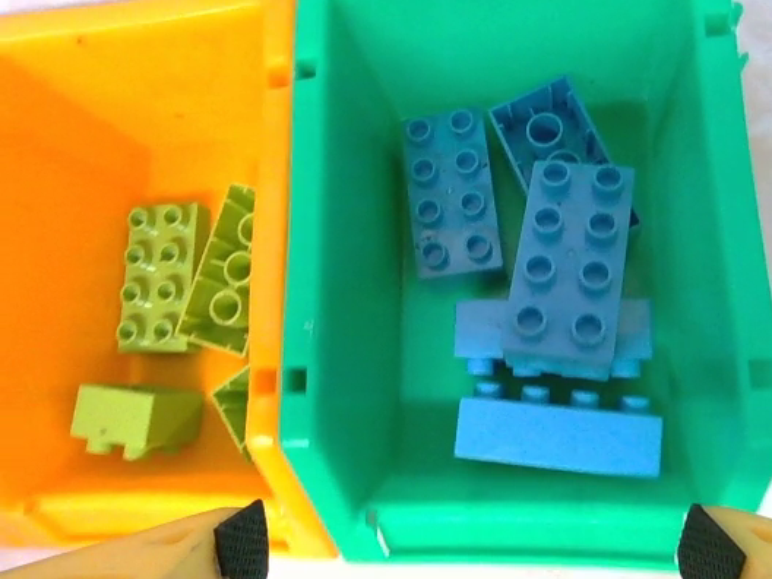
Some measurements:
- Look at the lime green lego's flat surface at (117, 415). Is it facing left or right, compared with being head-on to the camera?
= left
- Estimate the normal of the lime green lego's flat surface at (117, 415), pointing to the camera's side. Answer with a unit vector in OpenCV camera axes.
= (-0.27, -0.19, -0.94)
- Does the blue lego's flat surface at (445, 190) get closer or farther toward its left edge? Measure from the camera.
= farther
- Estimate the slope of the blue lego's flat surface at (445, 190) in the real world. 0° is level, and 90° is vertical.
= 1°
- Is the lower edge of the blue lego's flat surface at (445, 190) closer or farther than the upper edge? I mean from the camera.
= closer
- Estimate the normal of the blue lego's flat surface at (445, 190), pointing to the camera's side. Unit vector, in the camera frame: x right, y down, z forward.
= (-0.31, -0.19, -0.93)
